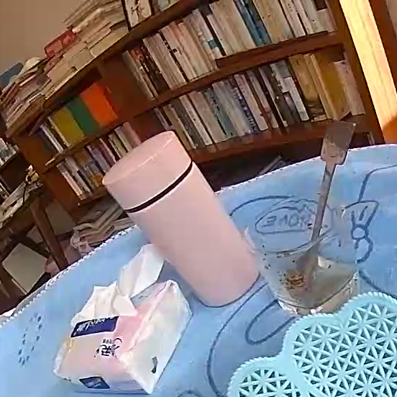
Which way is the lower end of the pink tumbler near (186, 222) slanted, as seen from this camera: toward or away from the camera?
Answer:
Away
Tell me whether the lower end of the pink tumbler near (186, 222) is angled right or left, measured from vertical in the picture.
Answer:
Right
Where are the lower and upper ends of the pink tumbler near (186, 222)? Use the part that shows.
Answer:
(239, 298) and (134, 148)
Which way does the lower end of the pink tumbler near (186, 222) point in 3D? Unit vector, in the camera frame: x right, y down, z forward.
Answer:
(0.49, 0.77, 0.41)
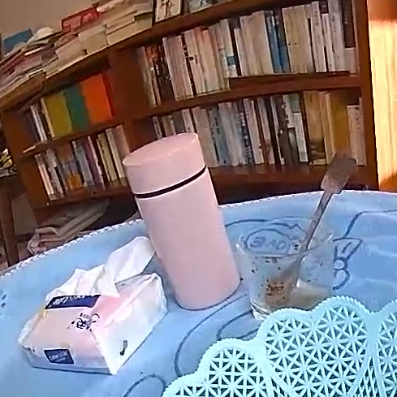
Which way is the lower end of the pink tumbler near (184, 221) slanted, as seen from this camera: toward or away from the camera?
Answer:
Away
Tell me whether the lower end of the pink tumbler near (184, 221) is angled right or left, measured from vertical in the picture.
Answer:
Right
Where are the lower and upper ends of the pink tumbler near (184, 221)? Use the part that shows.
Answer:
(209, 306) and (162, 138)
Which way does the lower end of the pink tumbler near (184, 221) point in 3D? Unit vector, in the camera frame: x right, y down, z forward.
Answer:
(0.25, 0.89, 0.38)
